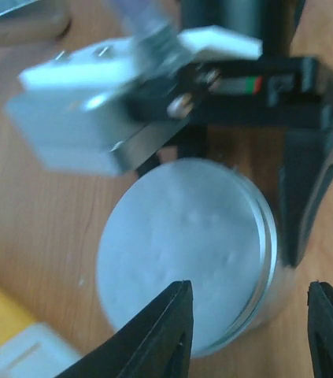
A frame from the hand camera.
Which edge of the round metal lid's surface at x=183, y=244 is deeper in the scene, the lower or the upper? the upper edge
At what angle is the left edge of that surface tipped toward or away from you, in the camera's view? 31° away from me
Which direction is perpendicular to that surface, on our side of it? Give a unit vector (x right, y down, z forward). [-0.55, -0.28, -0.78]
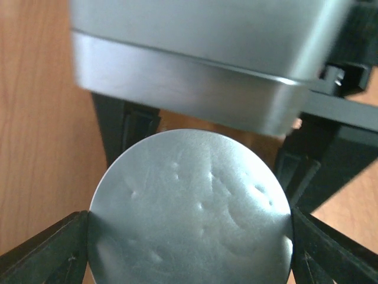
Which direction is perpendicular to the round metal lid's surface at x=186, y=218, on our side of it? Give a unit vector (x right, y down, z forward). [-0.05, -0.23, -0.97]
